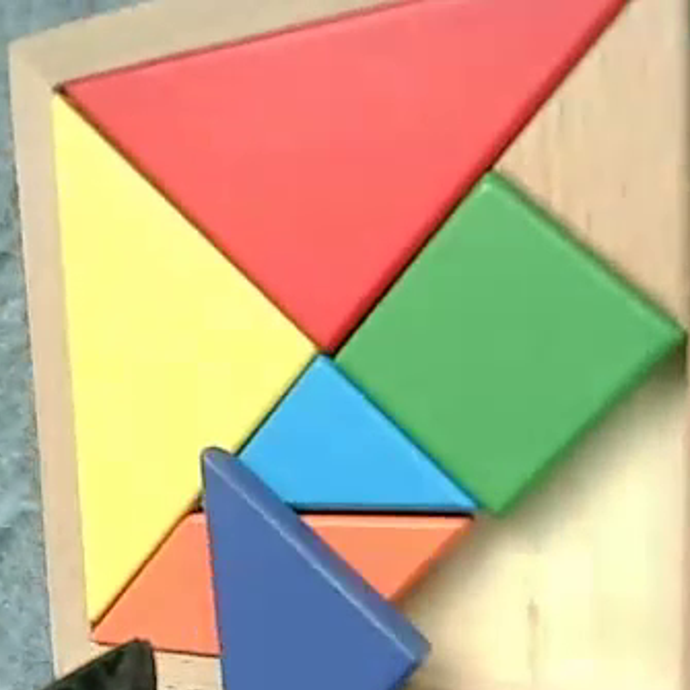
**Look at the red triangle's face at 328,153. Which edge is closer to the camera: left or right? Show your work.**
Normal (right, down, forward): [-0.36, -0.03, -0.93]
Result: the right edge

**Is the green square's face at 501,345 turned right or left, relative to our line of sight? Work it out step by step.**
Normal (right, down, forward): [-0.36, -0.01, -0.93]
Result: left

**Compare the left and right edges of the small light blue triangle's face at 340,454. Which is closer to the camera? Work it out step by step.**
Normal (right, down, forward): [-0.35, -0.02, -0.94]
Result: the right edge

